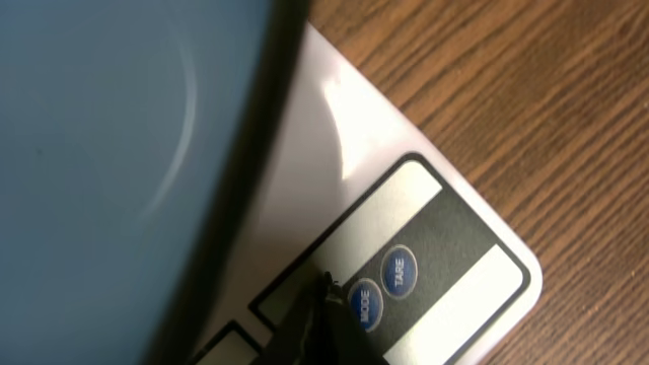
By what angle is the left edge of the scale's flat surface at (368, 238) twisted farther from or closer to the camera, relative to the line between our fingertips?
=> Closer by 2 degrees.
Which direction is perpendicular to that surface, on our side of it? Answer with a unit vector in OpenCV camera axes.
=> [0.03, -0.03, -1.00]
